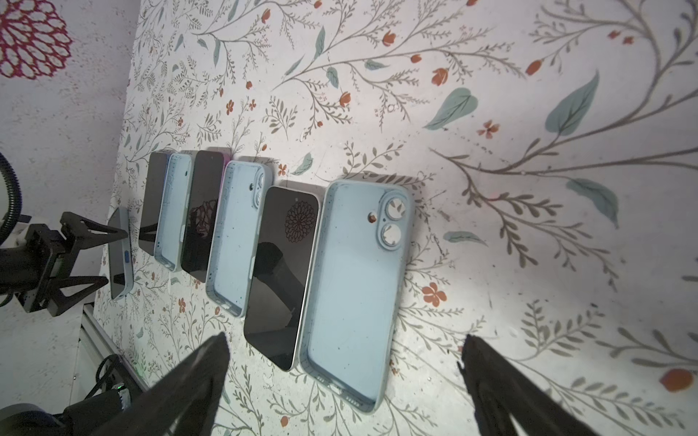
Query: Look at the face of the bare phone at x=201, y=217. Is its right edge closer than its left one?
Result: yes
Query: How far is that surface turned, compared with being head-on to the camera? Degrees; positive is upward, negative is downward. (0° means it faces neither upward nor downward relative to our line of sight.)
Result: 6
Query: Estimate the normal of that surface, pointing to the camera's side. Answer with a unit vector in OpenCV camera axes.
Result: x=-0.52, y=-0.04, z=-0.85
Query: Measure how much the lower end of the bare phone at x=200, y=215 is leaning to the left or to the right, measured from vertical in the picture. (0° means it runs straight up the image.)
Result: to the left by 7 degrees
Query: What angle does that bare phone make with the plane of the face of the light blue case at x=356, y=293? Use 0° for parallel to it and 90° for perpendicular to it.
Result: 2 degrees
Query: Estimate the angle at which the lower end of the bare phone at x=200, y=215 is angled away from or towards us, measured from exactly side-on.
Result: away from us by 5 degrees
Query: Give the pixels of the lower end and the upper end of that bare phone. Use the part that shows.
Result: x=192, y=282 and x=209, y=150
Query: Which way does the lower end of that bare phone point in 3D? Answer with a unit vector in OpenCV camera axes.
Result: x=-0.14, y=0.99, z=0.03
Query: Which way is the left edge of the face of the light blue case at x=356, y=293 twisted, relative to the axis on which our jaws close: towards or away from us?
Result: away from us
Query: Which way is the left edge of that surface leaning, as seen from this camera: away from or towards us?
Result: away from us
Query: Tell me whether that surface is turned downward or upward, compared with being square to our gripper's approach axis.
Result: upward
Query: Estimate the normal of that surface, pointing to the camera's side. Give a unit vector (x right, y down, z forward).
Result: x=-0.53, y=-0.07, z=-0.84
